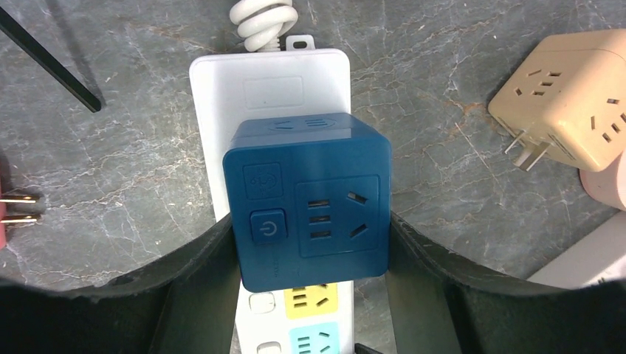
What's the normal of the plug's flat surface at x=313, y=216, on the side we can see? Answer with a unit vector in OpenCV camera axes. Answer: (0.12, 0.31, -0.94)
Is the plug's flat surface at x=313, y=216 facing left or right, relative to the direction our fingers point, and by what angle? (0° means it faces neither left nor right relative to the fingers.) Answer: 9° right
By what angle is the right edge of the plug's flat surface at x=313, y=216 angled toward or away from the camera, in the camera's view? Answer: 8° away from the camera
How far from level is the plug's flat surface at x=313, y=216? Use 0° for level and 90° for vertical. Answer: 3°
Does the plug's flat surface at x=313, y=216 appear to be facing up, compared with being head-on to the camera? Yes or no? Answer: no
